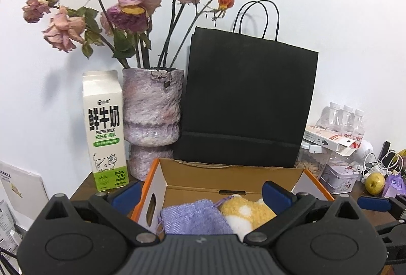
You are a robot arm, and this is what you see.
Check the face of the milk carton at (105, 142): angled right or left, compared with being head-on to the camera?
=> right
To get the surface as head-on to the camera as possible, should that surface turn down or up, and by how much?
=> turn it up by 21°
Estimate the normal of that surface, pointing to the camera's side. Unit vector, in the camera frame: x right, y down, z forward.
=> (0.60, 0.33, -0.73)
